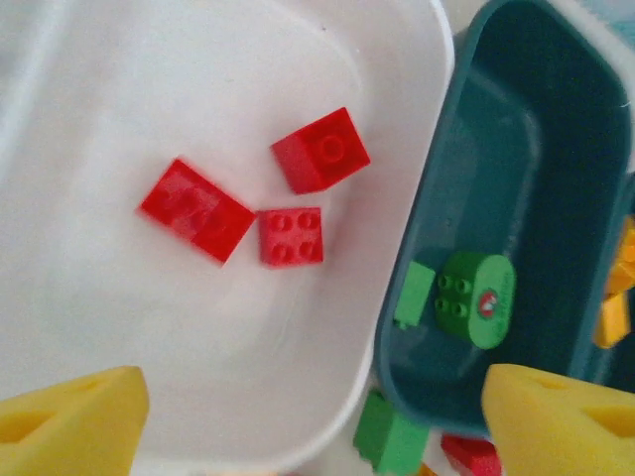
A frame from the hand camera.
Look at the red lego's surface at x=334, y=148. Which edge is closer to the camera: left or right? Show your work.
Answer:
Normal (right, down, forward): [0.33, 0.09, -0.94]
Result: the left edge
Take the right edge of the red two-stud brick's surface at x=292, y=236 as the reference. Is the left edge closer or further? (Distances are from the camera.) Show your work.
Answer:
Normal (right, down, forward): [0.40, 0.08, -0.91]
Result: closer
